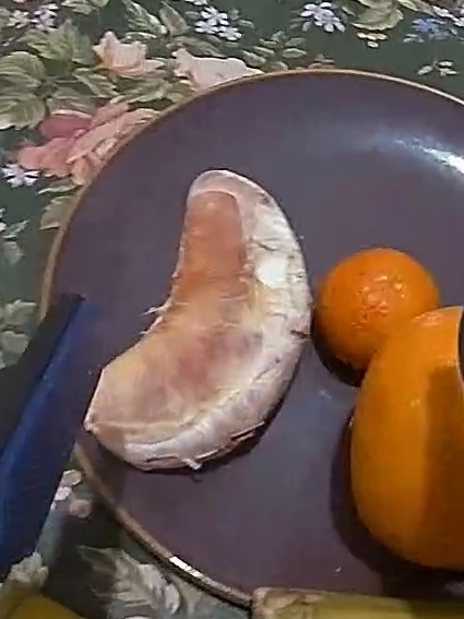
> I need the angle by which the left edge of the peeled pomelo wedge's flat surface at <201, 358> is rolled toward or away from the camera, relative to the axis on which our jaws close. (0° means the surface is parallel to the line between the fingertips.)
away by 5°
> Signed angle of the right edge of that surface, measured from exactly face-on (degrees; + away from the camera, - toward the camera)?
-11
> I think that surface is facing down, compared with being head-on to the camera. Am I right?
no
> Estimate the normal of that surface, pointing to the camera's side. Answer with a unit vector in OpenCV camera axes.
x=-0.13, y=-0.54, z=-0.83
